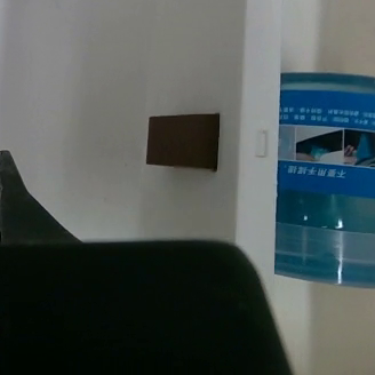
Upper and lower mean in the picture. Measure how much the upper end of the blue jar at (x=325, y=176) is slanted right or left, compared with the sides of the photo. right by 3°
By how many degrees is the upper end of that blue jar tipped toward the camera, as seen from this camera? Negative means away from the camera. 0
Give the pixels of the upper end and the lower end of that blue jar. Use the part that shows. (x=330, y=73) and (x=320, y=283)
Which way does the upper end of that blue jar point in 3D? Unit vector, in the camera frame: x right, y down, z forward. x=0.10, y=-0.99, z=-0.05
